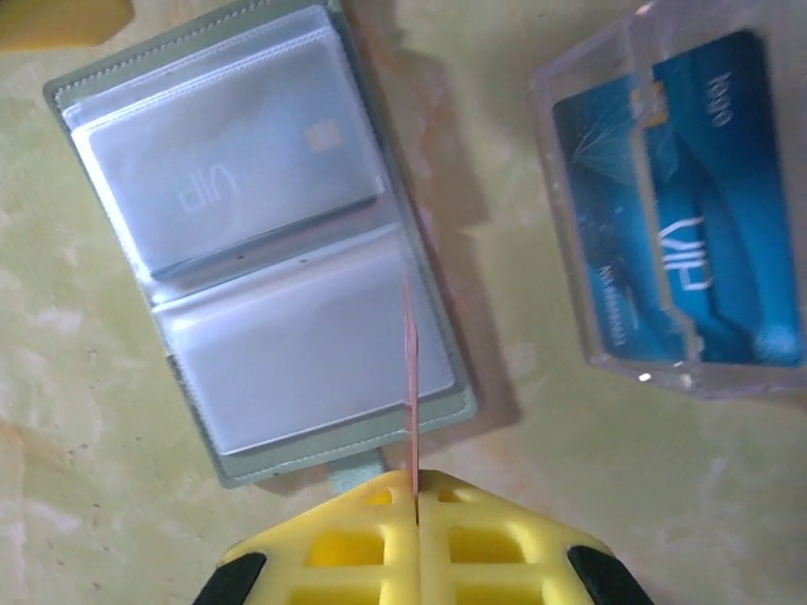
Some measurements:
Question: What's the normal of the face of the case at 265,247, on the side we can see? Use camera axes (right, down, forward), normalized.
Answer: x=-0.05, y=0.21, z=-0.98

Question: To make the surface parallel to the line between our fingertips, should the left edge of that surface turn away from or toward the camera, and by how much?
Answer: Turn it 2 degrees toward the camera.

